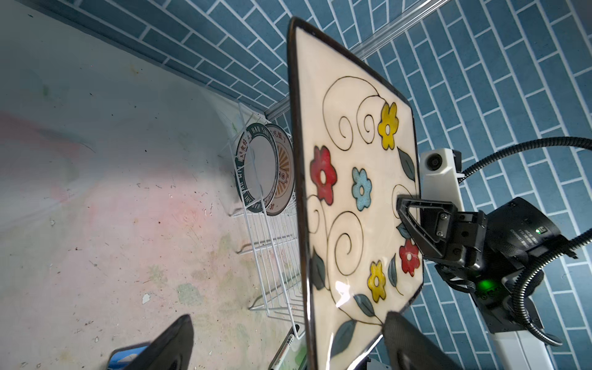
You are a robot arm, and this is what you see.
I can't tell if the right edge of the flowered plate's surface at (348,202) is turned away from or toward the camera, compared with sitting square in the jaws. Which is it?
Away.

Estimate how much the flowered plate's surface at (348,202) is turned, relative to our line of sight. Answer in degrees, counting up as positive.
5

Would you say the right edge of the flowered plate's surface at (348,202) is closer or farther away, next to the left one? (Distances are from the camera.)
Farther away.

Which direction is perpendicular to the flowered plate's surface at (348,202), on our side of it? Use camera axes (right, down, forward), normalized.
[0.73, -0.09, -0.68]

